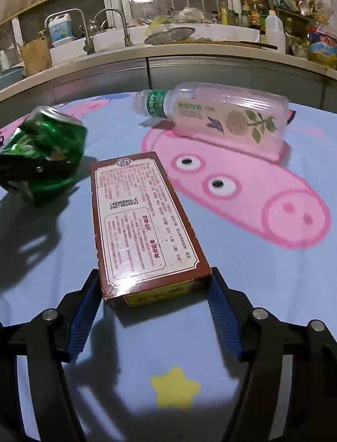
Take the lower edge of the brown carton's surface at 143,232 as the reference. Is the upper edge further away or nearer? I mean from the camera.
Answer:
Further away.
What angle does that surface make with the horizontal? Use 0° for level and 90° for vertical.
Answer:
6°.
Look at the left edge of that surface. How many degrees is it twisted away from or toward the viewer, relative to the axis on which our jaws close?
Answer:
Away from the viewer by 4°.
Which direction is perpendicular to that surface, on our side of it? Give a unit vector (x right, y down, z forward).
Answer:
[0.00, -0.62, -0.78]
